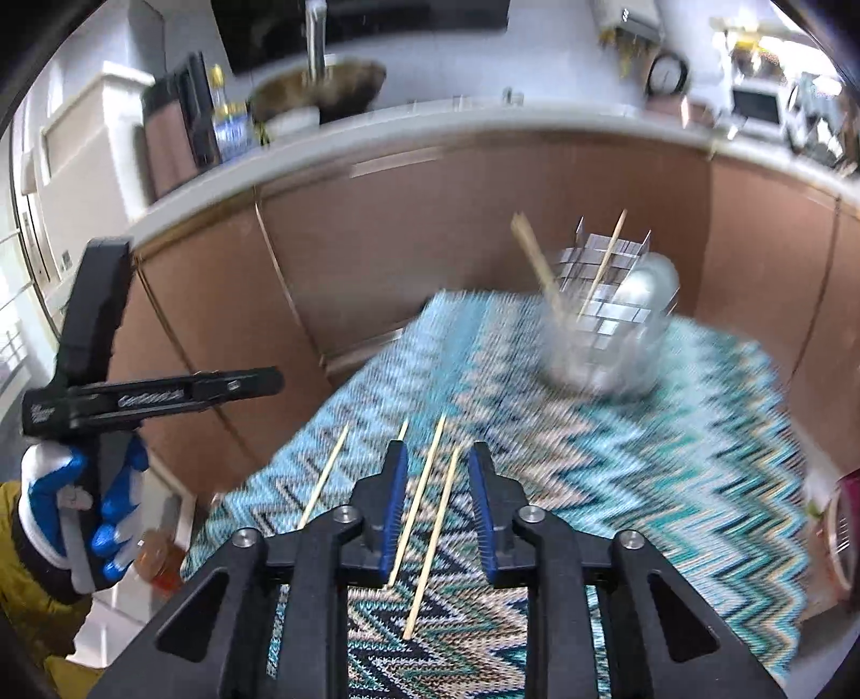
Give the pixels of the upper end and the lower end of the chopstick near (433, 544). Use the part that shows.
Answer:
(457, 445) and (405, 640)
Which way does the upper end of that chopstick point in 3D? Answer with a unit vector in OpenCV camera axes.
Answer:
[0.24, -0.59, 0.77]
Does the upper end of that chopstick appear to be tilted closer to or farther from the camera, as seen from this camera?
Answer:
farther from the camera
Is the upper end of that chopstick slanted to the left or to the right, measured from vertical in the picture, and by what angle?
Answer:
15° to the right
